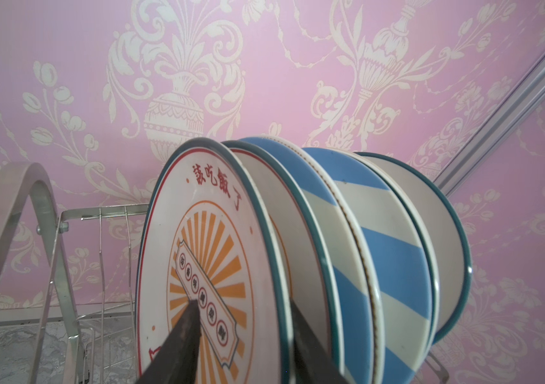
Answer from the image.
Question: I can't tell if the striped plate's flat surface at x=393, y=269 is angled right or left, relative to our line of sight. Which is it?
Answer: Left

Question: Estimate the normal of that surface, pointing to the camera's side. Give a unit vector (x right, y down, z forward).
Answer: (-0.67, -0.17, -0.73)

